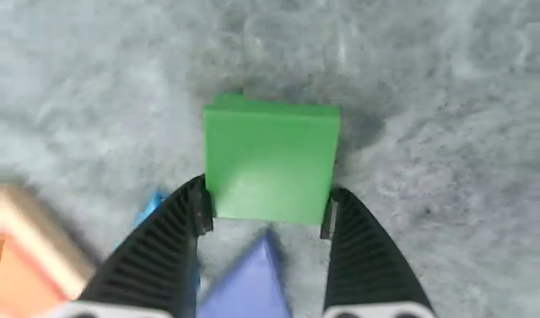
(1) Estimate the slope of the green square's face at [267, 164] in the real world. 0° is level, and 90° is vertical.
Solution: 2°
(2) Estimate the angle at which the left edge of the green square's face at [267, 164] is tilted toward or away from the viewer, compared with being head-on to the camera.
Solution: 5° away
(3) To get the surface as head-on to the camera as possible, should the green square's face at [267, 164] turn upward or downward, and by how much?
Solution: Turn it 32° up
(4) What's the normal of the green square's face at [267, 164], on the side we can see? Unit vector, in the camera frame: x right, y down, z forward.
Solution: [-0.07, 0.52, -0.85]
